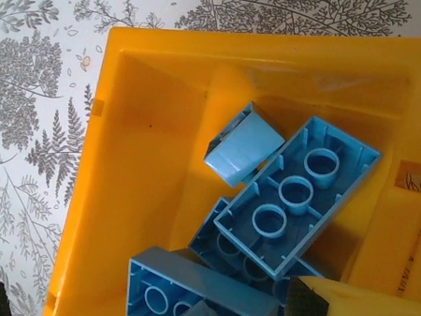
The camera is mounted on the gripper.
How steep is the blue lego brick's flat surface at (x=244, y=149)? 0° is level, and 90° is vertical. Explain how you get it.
Normal (right, down, forward): [-0.20, 0.17, -0.96]
Up: [-0.45, -0.09, -0.89]
Result: 21 degrees
